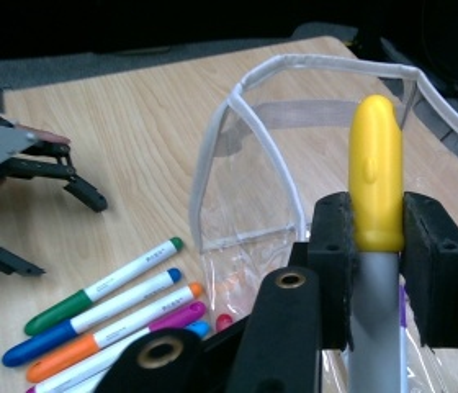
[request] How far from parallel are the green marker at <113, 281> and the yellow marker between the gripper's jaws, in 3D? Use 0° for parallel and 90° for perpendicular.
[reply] 51°.
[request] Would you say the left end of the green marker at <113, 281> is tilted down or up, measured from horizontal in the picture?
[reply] Down.
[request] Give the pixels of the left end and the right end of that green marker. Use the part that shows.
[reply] <25, 332> and <182, 240>
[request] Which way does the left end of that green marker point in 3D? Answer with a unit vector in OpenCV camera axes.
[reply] x=-0.82, y=0.48, z=-0.31
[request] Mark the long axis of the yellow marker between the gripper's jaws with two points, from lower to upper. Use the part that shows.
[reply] <377, 251> and <377, 95>
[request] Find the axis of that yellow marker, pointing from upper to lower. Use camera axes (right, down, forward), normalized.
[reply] x=-0.11, y=0.96, z=-0.24
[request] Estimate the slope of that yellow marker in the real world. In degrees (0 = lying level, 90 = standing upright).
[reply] 21°.
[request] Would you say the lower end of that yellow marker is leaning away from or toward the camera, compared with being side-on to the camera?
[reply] Toward.
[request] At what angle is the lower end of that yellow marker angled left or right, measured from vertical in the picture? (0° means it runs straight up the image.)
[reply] 0°.
